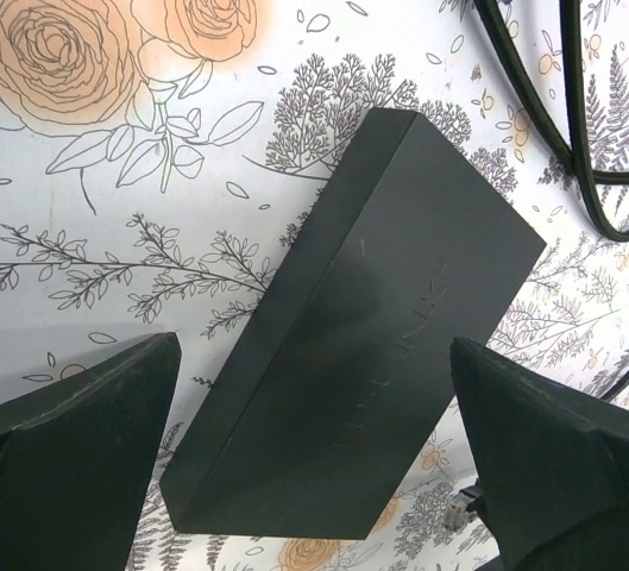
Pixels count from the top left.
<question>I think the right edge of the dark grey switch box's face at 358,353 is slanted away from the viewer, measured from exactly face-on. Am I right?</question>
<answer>Yep</answer>
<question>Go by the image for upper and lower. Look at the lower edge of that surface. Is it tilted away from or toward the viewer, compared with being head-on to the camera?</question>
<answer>Away from the viewer</answer>
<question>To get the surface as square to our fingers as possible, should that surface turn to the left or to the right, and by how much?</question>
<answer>Turn it 33 degrees to the left</answer>
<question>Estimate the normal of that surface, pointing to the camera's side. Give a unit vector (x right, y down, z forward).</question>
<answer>x=0.49, y=0.35, z=-0.80</answer>
